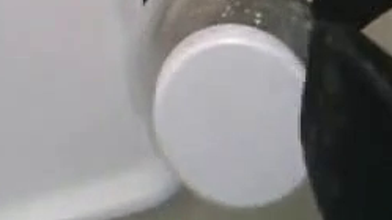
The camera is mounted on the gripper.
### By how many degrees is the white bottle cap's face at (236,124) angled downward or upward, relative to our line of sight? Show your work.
Normal (right, down, forward): (-0.06, 0.08, -0.99)
Result: downward by 6°

